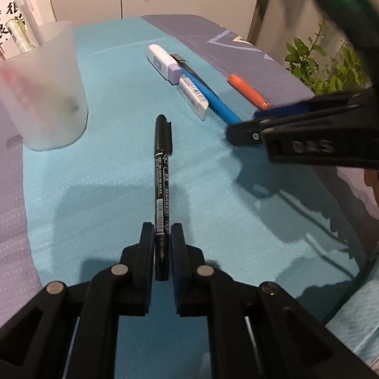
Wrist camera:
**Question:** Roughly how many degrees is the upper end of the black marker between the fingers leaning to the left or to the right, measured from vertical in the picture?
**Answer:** 0 deg

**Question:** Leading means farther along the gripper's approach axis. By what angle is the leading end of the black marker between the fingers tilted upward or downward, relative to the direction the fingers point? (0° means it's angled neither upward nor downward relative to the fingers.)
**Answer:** Up by 43 deg

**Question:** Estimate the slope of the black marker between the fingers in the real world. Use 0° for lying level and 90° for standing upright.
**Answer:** 0 deg

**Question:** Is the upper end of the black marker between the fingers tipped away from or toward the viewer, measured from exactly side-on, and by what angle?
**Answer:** Away by 31 deg

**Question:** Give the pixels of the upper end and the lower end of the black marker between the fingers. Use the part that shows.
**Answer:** (162,114) and (161,280)

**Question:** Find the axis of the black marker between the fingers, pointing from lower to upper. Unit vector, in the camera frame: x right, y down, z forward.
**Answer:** [-0.06, -0.88, 0.47]

